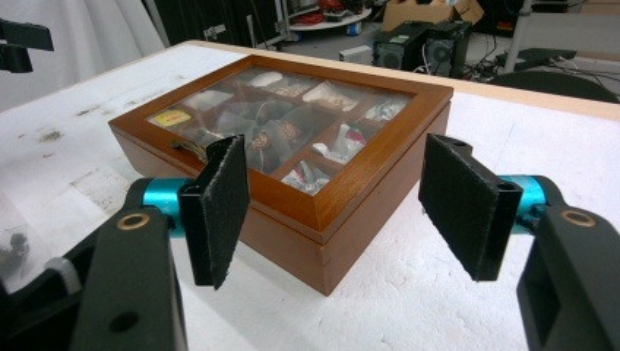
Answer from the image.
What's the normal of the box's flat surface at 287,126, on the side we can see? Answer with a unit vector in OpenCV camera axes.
x=-0.10, y=-0.75, z=-0.65
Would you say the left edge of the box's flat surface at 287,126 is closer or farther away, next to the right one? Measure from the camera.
Farther away
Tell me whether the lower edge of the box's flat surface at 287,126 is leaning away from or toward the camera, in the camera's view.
Toward
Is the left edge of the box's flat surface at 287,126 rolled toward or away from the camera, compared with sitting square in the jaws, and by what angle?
Away by 6°
